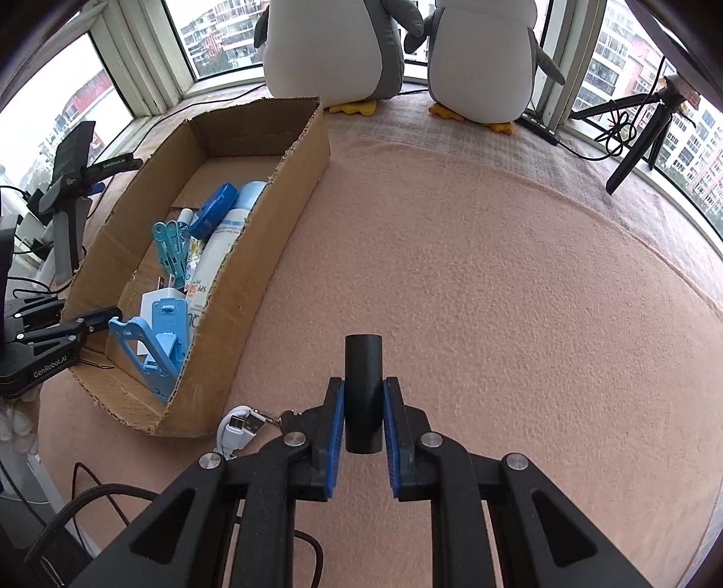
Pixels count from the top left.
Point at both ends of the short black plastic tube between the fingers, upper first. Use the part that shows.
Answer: (363, 334) and (364, 454)
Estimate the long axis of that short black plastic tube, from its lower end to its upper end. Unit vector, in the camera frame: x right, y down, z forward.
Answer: (-0.01, -0.98, 0.22)
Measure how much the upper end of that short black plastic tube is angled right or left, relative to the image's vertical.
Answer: 0 deg
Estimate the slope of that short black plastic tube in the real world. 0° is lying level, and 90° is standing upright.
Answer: 12 deg
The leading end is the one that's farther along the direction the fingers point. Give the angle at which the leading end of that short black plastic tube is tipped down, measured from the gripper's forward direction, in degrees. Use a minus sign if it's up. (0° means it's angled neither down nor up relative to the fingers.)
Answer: -67
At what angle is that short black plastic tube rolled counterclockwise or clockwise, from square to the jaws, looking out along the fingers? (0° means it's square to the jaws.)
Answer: 1 deg counterclockwise
